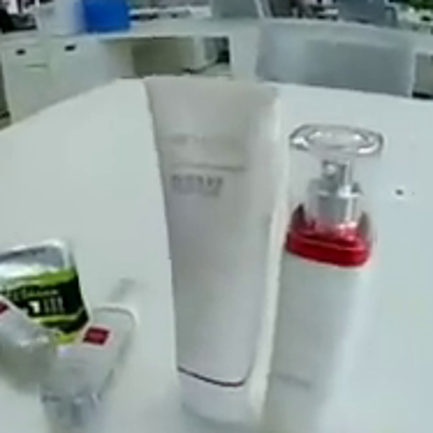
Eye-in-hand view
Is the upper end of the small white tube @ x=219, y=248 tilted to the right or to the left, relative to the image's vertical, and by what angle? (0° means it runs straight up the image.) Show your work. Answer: Ends: upper x=215, y=75; lower x=211, y=422
Result: 1° right.
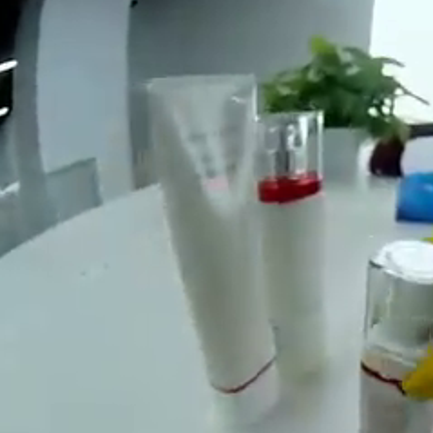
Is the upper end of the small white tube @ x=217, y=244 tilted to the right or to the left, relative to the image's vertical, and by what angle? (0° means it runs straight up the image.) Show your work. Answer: Ends: upper x=198, y=70; lower x=258, y=420
Result: 10° left.
